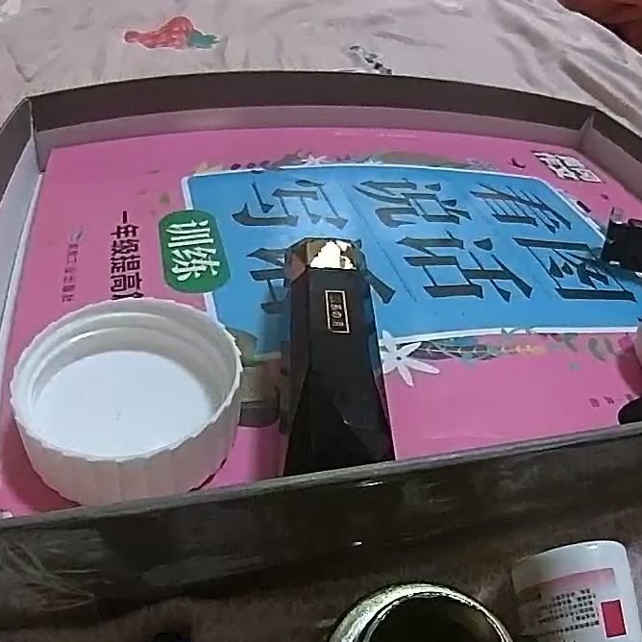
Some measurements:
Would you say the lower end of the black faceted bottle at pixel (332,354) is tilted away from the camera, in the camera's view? No
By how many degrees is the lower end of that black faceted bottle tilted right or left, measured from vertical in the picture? 2° right
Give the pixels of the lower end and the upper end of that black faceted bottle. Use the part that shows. (335,472) and (329,237)
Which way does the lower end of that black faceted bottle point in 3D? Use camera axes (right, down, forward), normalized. x=0.01, y=0.68, z=-0.73
